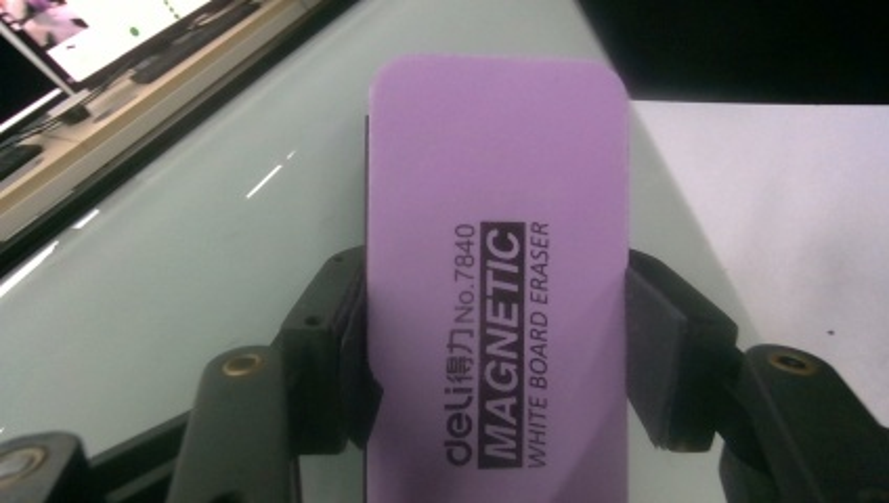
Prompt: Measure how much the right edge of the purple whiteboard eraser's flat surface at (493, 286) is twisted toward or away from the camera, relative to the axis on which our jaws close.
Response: 3 degrees away from the camera

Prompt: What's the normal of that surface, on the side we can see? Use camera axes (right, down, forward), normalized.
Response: (0.06, -0.02, -1.00)

